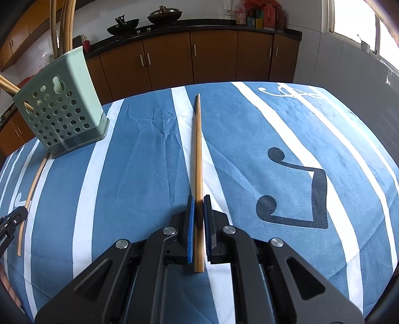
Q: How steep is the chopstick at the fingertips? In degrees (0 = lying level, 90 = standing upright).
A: 0°
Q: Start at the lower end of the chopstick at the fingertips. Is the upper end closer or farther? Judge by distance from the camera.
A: Farther
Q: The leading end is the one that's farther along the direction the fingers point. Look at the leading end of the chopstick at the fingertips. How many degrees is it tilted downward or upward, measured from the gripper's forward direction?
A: Up by 36°
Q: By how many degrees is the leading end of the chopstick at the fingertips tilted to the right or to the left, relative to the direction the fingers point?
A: 0°
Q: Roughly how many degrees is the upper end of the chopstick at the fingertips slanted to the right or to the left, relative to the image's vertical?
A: 0°
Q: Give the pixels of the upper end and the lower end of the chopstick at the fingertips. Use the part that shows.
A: column 198, row 93 and column 199, row 272
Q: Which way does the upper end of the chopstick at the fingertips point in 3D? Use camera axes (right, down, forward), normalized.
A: [0.00, -0.77, 0.64]
